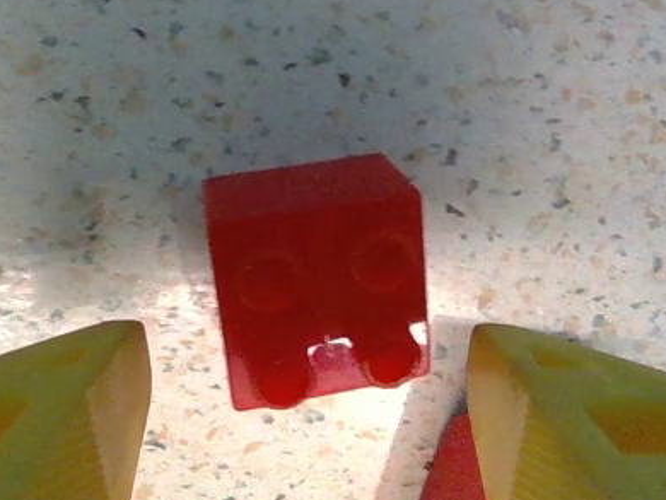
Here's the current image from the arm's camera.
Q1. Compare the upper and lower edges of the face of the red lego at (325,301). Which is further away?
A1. lower

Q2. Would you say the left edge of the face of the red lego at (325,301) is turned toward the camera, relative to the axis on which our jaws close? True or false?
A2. true

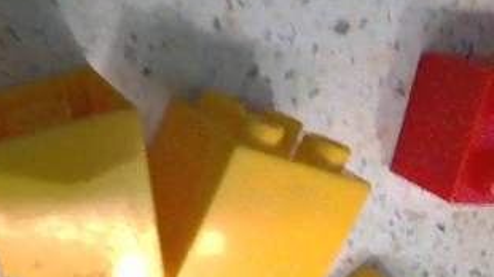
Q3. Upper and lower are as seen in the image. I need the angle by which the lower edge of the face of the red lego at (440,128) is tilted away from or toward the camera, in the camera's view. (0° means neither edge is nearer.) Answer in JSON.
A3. {"direction": "none", "degrees": 0}

